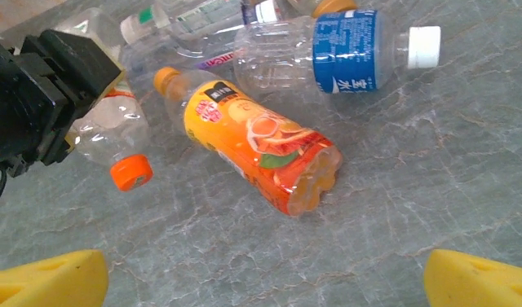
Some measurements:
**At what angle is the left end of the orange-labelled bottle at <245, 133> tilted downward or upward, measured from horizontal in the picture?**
Upward by 37°.

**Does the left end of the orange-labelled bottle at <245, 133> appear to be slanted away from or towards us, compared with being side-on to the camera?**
Away from us.

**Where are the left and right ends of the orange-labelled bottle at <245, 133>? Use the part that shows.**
<160, 69> and <326, 194>

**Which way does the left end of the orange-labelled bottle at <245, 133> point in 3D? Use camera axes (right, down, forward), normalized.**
(-0.68, -0.53, 0.51)

